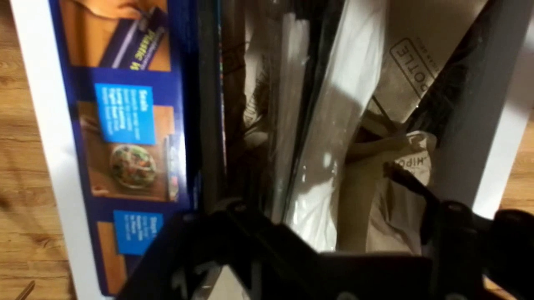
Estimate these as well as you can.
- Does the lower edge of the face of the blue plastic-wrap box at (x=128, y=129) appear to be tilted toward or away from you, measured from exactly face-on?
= away
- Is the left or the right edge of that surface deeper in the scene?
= left
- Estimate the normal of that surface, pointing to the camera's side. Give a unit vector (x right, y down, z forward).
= [-0.08, 0.33, -0.94]
